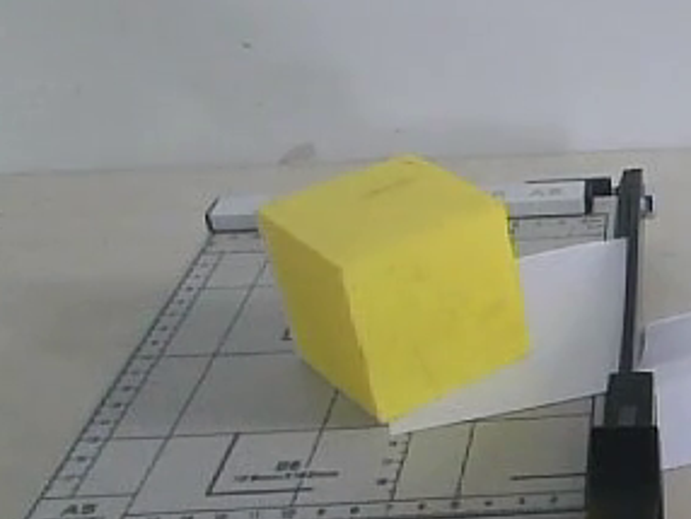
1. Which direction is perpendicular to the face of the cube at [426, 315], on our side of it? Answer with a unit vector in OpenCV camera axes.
x=0.45, y=0.32, z=-0.83
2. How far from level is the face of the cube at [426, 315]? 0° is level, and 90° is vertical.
90 deg
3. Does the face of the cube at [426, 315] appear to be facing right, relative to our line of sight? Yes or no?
Yes
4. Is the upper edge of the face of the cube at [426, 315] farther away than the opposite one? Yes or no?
No
